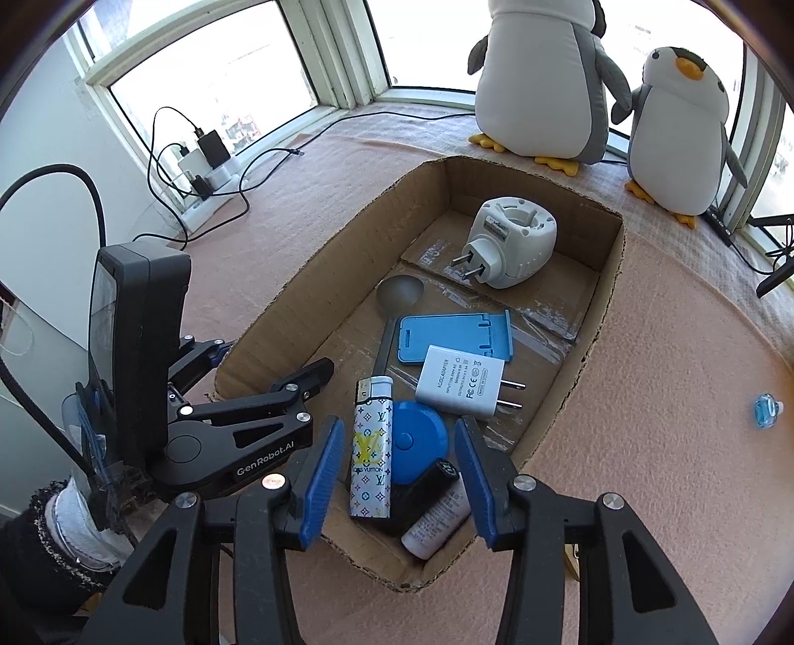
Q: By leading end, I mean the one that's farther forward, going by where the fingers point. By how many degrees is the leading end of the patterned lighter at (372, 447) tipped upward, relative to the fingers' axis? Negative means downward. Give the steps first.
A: Ends: upper (376, 376); lower (369, 517)
Axis, lower to upper (right, down, forward): x=0.03, y=-0.87, z=0.49
Fingers: x=0.00, y=-0.18, z=0.98
Result: 50
